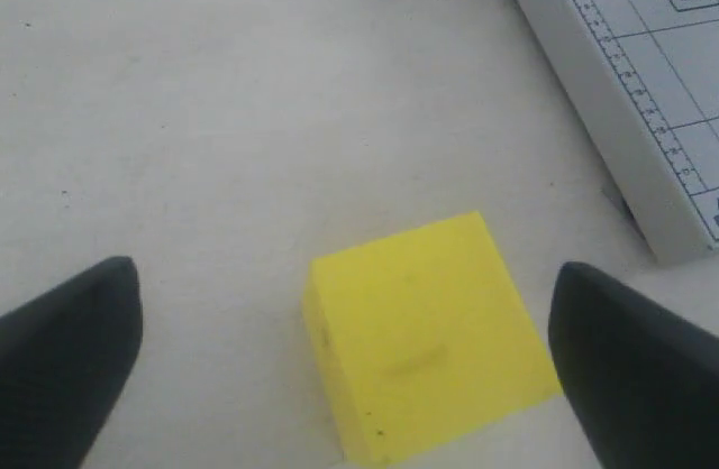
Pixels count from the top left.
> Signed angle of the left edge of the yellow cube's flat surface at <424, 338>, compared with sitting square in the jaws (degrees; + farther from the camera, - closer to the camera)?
-4
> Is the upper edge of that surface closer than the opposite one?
No.
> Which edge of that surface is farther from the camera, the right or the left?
Right.
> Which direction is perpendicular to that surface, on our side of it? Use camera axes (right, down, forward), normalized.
[0.12, -0.36, -0.93]
